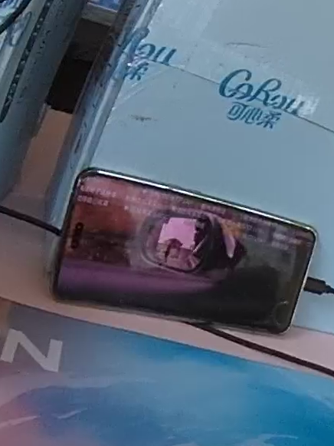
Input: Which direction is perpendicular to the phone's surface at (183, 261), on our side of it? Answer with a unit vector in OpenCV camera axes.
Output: (0.28, 0.10, -0.96)
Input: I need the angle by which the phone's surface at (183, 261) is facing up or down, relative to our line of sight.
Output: 10 degrees down
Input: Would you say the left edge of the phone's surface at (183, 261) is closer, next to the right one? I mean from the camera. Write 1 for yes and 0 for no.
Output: 1
